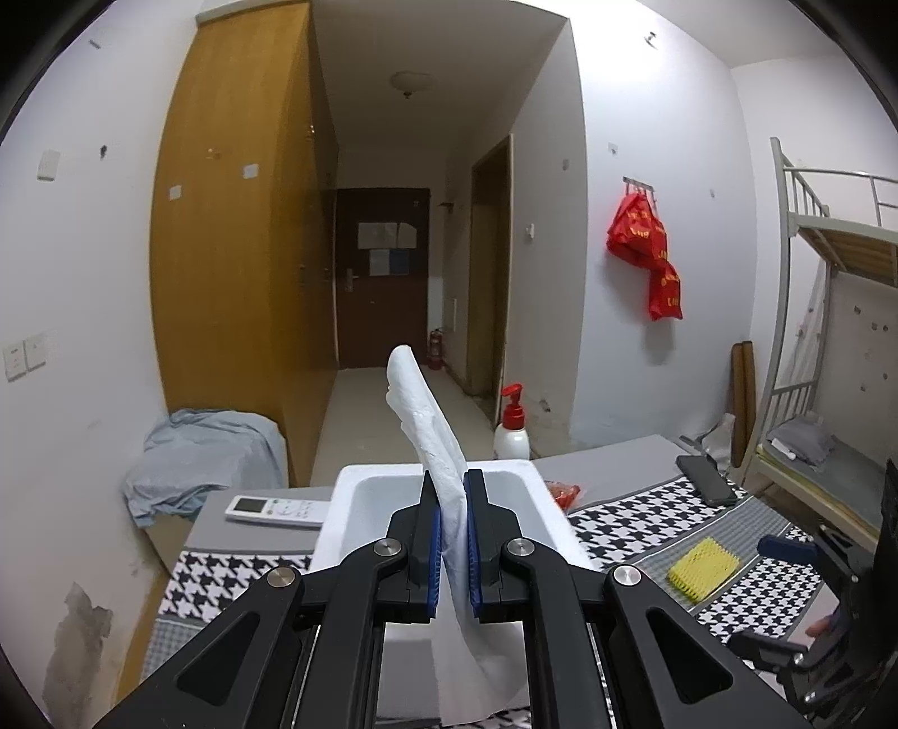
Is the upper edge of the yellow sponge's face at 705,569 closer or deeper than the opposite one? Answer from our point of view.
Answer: Deeper
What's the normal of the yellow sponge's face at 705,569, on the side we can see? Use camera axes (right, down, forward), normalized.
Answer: (0.06, -0.97, -0.25)
